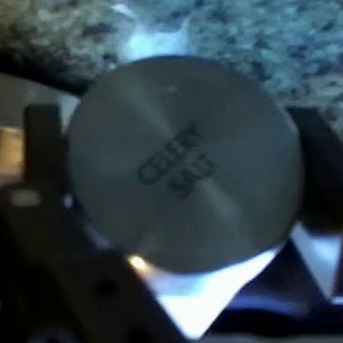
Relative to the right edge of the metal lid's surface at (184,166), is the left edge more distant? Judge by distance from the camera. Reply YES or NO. NO
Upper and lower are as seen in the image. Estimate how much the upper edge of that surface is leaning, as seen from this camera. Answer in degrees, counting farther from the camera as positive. 14
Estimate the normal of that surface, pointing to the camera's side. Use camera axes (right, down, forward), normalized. (0.20, -0.24, -0.95)
